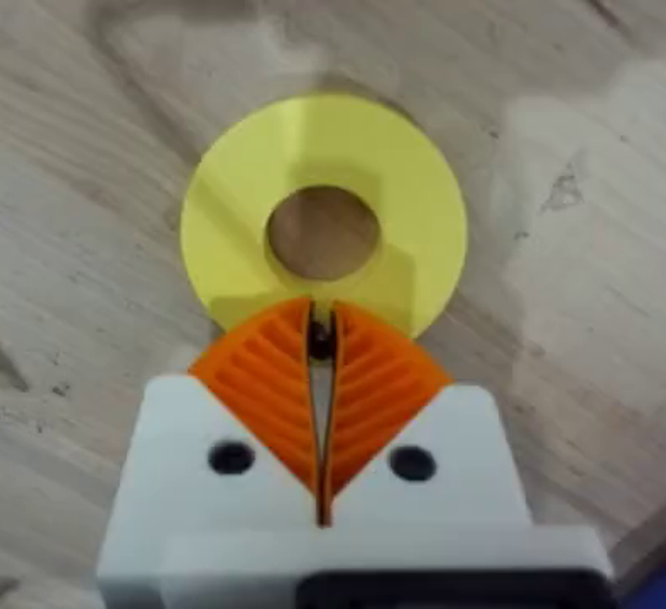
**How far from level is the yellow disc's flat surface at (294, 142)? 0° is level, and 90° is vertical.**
1 deg

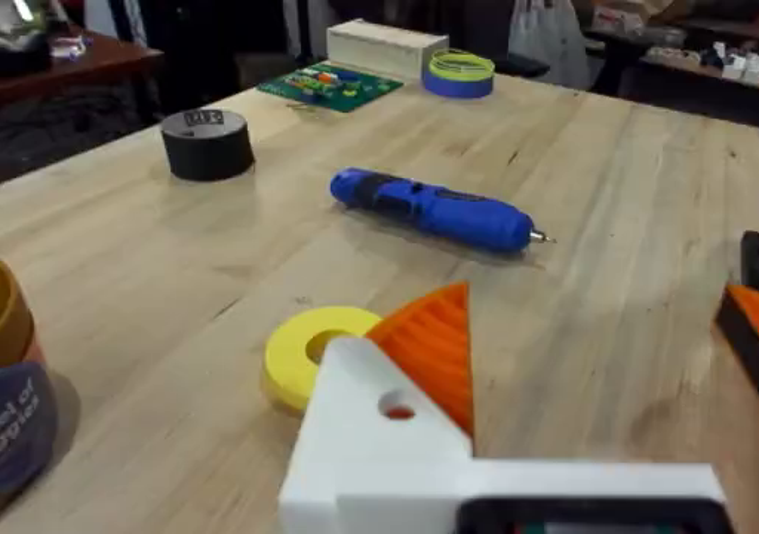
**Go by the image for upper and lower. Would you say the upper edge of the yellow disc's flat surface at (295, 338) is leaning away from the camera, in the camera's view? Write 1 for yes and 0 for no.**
1

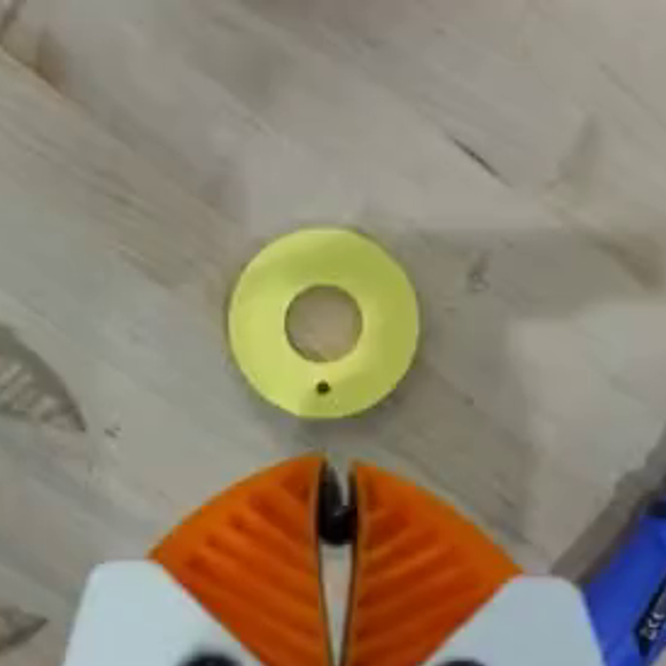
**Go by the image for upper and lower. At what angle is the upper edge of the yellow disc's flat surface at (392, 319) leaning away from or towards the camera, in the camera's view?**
towards by 4 deg

